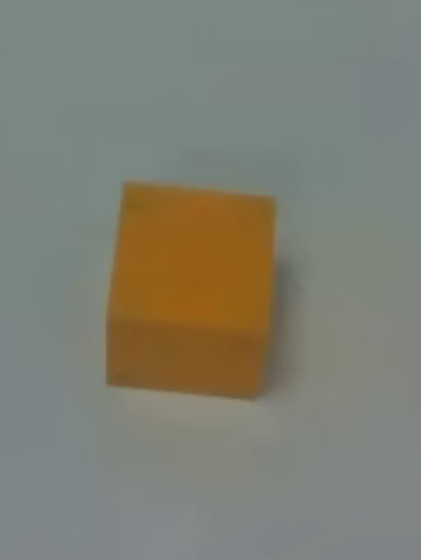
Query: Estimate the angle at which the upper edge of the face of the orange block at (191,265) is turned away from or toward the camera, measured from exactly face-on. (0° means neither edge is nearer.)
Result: 29° away from the camera
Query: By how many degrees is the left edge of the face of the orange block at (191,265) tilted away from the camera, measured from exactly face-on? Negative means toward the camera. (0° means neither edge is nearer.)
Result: -5
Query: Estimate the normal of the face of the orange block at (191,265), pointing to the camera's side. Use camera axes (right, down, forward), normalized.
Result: (0.09, -0.48, -0.88)
